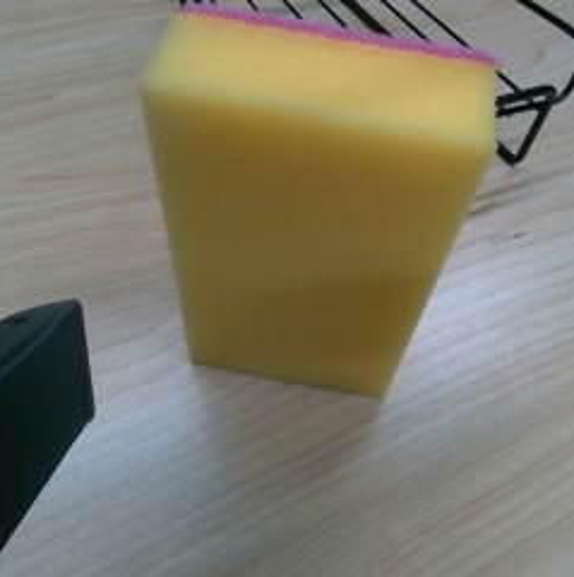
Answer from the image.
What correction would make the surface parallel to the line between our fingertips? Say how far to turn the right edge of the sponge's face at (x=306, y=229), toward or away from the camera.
Turn it 10° away from the camera.
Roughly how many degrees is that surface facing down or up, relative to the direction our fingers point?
34° down.
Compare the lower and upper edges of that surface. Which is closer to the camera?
The upper edge.
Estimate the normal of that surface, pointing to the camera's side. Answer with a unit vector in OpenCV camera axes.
x=-0.18, y=0.77, z=-0.61
